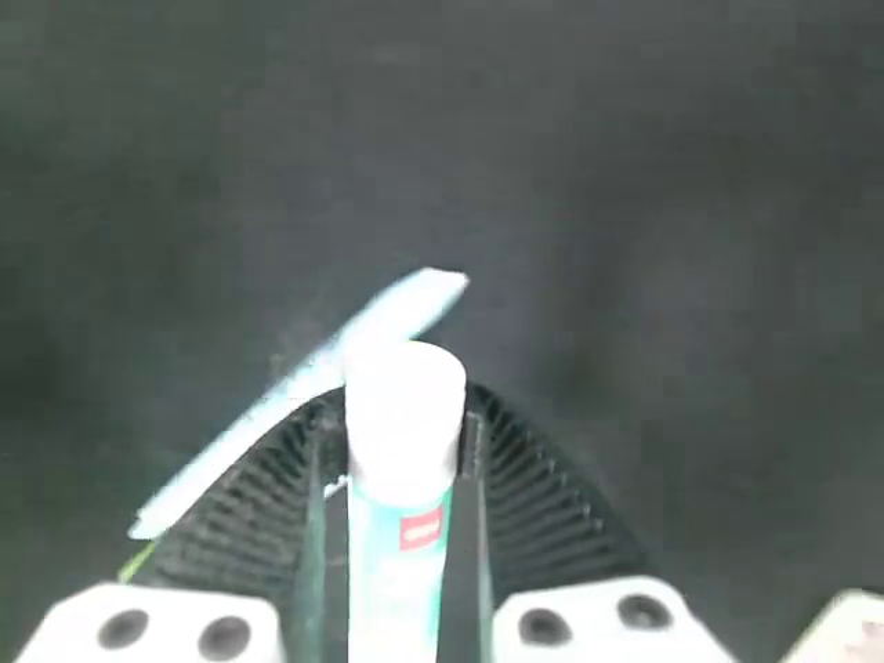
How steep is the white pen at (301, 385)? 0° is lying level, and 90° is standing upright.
0°
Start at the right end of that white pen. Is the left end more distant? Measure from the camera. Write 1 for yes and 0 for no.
1
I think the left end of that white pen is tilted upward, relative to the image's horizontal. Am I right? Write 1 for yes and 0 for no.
0
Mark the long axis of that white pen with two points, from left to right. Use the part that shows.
(123, 529) and (454, 262)
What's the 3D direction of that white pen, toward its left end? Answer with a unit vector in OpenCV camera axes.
[-0.76, 0.59, 0.25]
